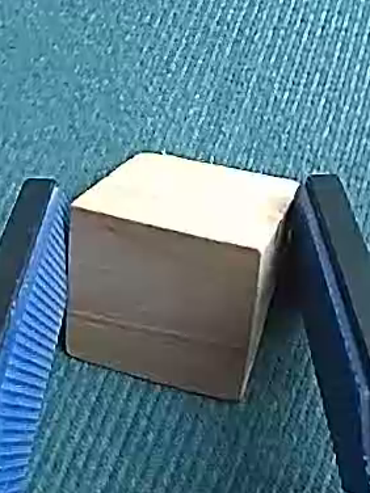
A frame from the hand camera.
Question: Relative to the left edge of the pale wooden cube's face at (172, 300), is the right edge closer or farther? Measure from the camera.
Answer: closer

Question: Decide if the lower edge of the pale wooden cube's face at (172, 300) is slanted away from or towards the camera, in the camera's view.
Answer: away

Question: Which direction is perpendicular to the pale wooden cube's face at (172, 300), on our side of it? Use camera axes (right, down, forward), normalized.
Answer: (-0.29, 0.45, -0.85)

